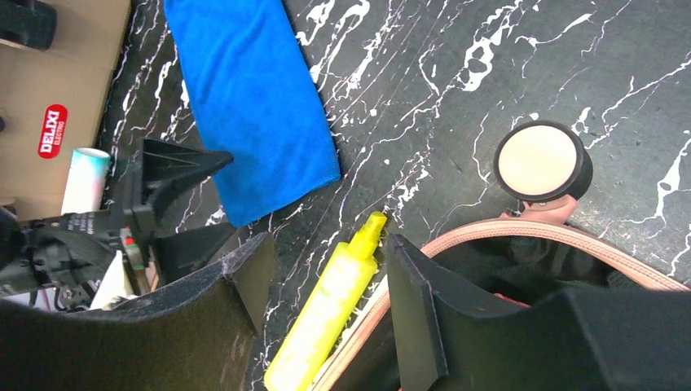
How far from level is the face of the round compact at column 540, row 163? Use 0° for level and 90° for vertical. 16°
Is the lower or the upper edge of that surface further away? Upper
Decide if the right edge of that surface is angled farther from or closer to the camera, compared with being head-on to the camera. Closer
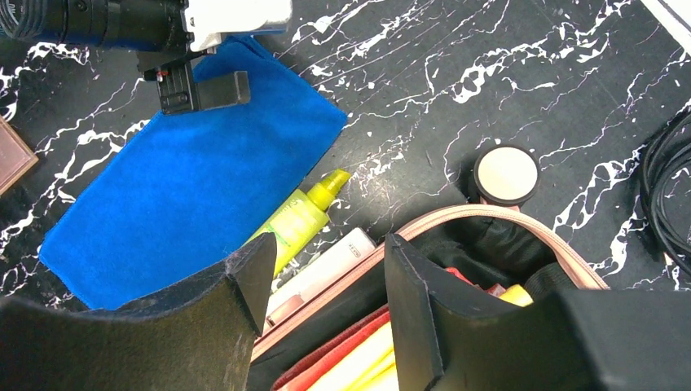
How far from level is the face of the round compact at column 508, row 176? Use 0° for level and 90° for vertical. 16°
